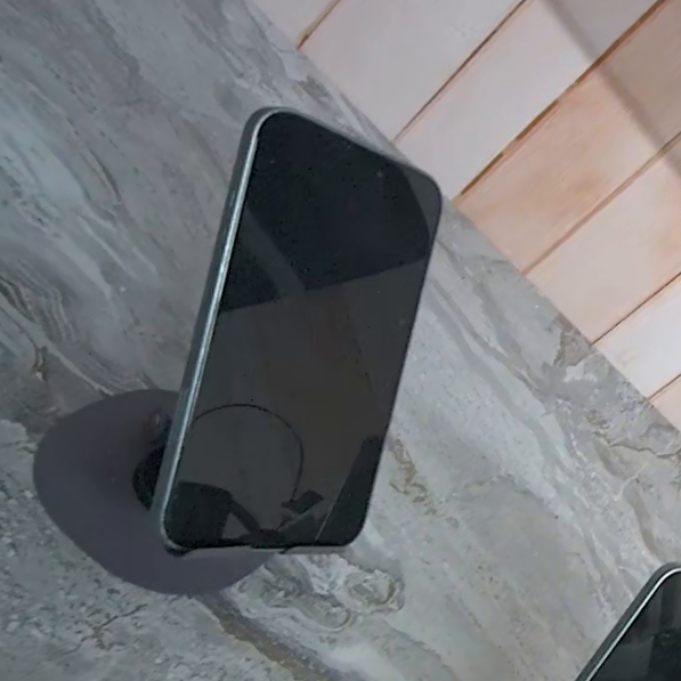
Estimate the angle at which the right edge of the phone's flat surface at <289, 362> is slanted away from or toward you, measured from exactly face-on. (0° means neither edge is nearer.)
27 degrees away from me
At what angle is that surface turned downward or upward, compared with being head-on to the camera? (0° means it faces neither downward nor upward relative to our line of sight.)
11 degrees downward
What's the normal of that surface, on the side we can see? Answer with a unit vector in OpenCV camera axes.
x=0.48, y=0.16, z=-0.86
